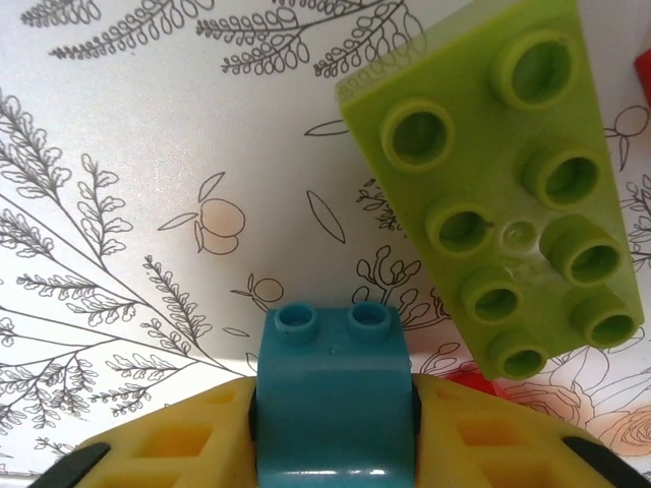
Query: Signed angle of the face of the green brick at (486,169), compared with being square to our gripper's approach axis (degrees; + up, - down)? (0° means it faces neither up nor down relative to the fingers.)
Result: -5
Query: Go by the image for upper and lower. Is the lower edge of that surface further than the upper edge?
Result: yes
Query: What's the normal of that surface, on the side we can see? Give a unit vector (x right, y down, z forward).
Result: (0.02, 0.49, -0.87)
